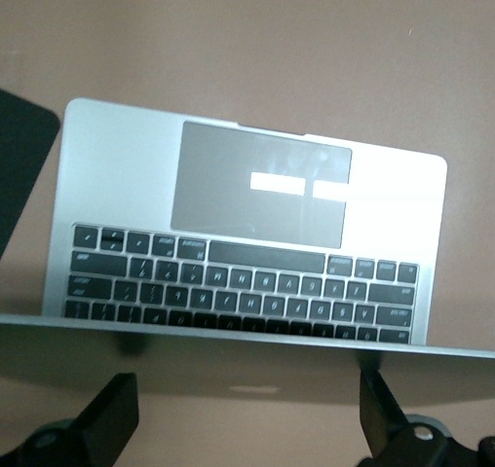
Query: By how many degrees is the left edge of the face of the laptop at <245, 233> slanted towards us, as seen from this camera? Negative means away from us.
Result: 4
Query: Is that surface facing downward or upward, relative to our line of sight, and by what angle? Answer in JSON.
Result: {"direction": "none", "degrees": 0}
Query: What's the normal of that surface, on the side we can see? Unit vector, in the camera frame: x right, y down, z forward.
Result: x=0.07, y=-0.01, z=-1.00
